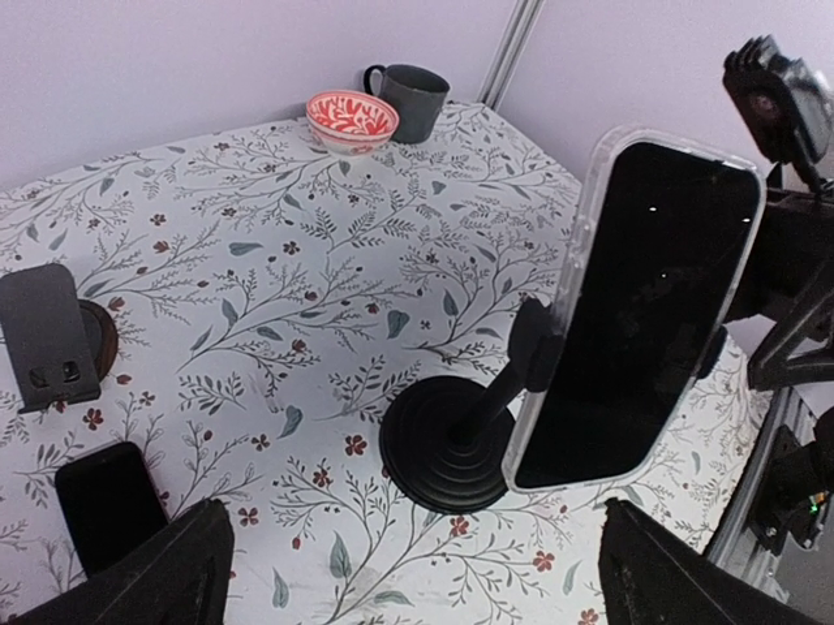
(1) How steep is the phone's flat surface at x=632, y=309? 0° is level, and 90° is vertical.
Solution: 67°
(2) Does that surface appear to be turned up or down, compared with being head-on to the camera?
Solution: down
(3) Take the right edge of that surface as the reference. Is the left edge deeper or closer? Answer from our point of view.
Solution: closer
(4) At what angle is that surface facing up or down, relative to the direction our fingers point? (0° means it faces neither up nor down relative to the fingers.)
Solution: 3° down
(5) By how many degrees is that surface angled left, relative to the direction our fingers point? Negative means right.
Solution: -6
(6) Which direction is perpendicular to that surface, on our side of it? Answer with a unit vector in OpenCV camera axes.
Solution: [0.11, 0.49, -0.86]
